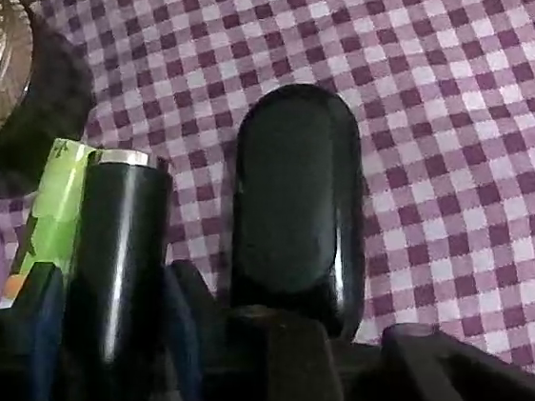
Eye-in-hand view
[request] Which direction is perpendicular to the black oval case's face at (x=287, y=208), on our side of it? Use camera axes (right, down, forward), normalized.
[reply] x=-0.26, y=-0.36, z=-0.90
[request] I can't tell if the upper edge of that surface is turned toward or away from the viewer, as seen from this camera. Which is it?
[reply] away
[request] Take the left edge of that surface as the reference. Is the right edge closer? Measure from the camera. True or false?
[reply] true
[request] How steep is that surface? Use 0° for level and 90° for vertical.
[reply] 8 degrees
